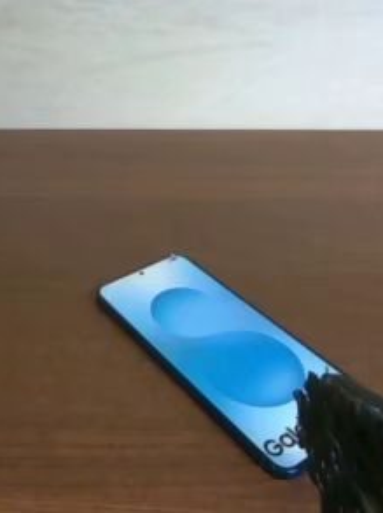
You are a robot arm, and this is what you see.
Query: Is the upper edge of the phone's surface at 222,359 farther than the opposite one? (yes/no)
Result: Yes
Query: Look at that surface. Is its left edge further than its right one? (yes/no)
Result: No
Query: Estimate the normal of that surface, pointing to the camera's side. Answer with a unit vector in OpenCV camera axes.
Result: [0.09, -0.81, -0.58]
